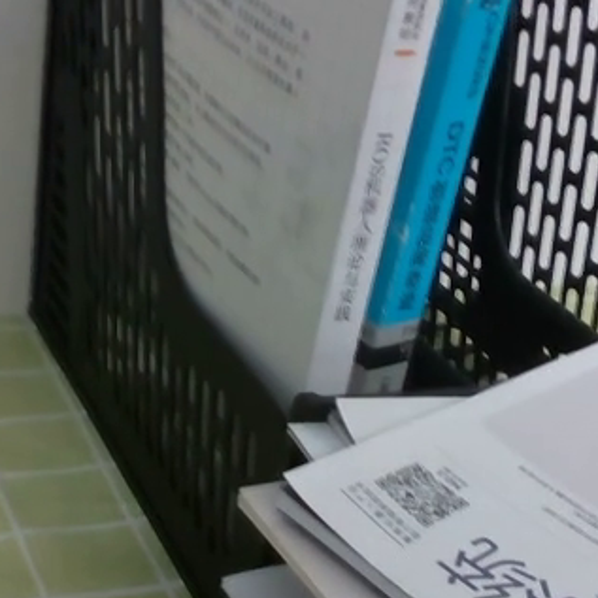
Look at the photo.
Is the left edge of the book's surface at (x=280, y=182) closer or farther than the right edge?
farther
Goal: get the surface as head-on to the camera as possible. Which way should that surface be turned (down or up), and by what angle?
turn it 8° up
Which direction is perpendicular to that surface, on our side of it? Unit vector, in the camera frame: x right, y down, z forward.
(-0.83, 0.13, -0.54)
